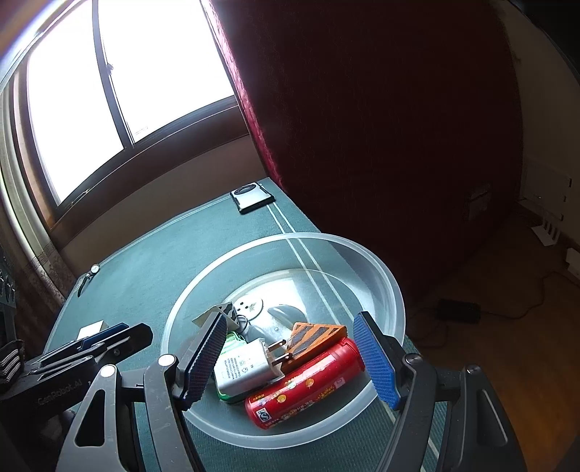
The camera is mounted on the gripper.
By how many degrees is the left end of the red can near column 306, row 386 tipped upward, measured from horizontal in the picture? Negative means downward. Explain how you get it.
Ends: left column 249, row 417; right column 359, row 348
Result: -32
